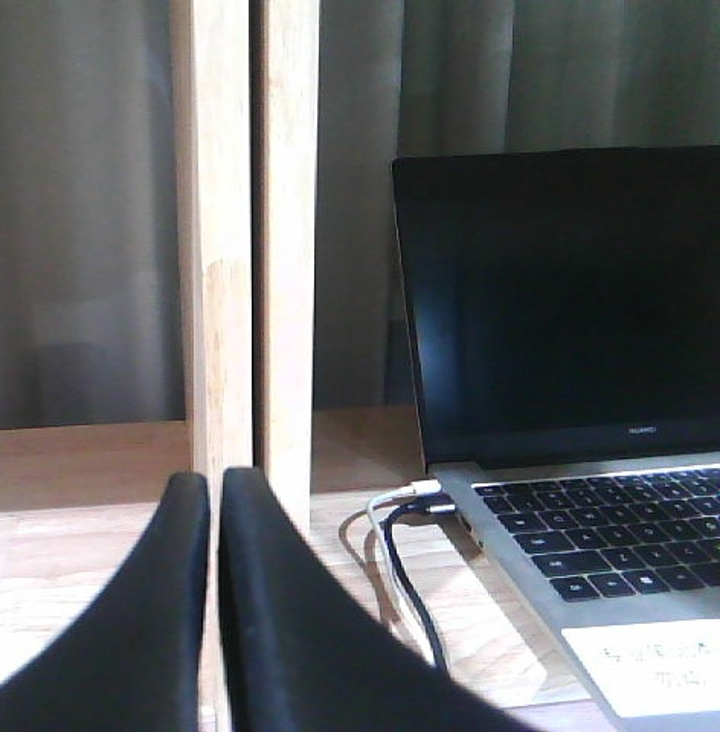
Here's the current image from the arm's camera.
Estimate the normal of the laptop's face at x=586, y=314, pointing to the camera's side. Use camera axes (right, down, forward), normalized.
(0.25, -0.09, -0.96)

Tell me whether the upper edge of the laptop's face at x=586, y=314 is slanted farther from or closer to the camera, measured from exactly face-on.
Farther from the camera

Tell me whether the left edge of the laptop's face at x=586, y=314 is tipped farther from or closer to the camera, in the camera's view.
Closer to the camera

